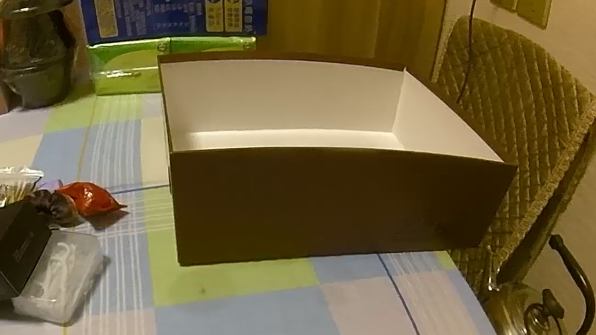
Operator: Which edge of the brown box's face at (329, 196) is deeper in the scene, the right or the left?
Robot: Right.
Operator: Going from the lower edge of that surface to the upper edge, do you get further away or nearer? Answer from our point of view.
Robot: Nearer.
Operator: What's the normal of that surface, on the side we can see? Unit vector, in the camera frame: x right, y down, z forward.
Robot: (0.28, 0.55, -0.79)
